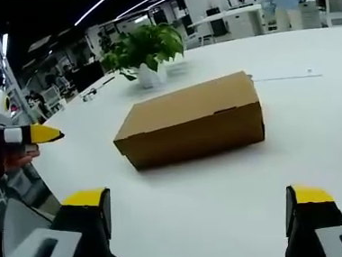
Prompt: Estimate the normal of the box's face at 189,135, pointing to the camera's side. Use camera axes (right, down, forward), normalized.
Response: (-0.13, 0.61, -0.78)

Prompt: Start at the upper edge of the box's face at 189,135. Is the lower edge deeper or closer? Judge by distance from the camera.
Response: Deeper

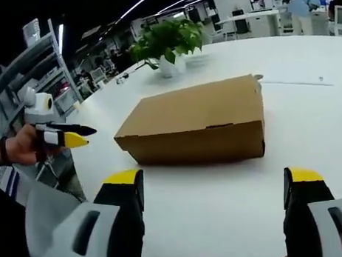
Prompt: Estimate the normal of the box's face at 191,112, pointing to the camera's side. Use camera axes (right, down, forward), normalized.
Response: (-0.43, -0.71, -0.55)

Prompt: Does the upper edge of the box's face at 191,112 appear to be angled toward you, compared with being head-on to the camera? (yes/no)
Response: No

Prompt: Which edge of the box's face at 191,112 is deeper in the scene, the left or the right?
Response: Left

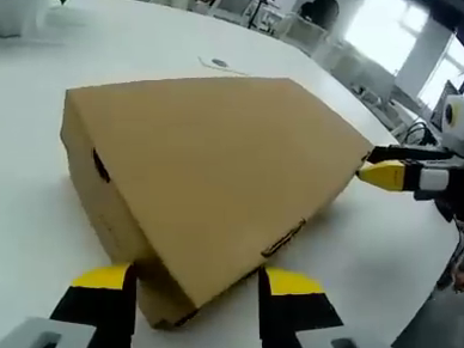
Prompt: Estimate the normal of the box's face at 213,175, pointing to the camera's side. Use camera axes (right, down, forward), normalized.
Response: (0.39, -0.64, -0.66)

